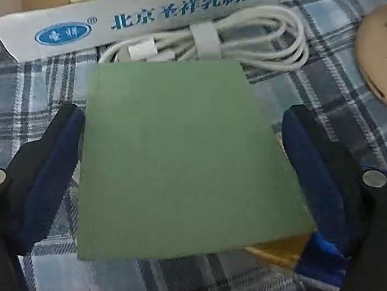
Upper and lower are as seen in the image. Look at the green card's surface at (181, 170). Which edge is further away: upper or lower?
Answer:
upper
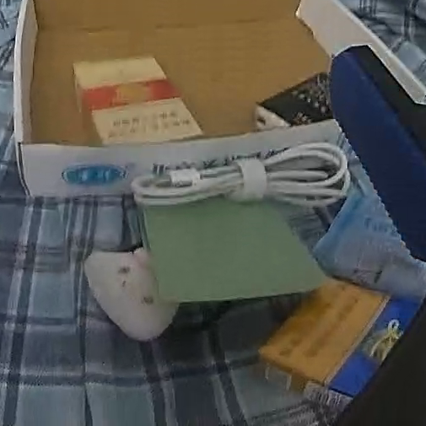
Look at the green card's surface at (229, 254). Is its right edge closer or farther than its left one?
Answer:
farther
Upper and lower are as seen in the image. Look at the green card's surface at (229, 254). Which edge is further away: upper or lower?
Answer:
upper
